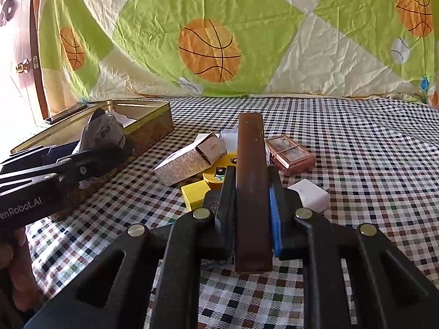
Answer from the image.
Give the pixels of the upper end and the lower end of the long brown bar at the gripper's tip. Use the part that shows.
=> (250,113) and (254,272)
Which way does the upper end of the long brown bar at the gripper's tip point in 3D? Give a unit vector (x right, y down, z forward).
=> [0.08, -0.81, 0.58]
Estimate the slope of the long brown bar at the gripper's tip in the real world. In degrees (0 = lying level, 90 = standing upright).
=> 20 degrees
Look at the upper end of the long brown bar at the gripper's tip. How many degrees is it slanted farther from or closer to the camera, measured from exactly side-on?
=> 32 degrees farther
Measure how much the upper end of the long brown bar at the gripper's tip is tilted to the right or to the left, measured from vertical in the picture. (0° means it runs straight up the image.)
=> 1 degree left
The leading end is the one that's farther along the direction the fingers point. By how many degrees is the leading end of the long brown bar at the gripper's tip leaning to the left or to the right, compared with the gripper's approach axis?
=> 1 degree left
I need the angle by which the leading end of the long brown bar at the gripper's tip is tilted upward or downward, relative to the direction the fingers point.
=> 27 degrees up
